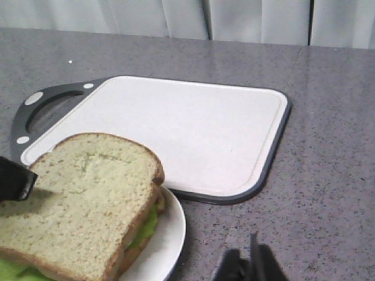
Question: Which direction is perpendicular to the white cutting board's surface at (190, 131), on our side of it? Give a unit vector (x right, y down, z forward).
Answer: (-0.14, -0.81, -0.57)

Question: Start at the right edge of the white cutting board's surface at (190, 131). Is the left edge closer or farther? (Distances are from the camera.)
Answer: farther

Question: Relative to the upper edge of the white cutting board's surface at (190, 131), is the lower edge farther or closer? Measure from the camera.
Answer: closer

